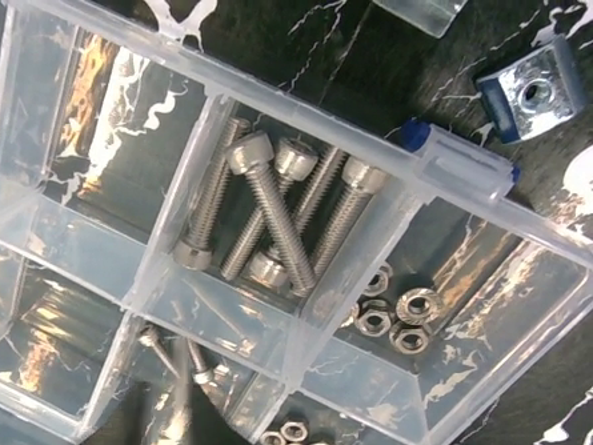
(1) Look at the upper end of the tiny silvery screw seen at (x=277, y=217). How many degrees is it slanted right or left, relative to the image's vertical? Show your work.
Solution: Ends: upper (x=243, y=138); lower (x=309, y=294)
Result: 23° left
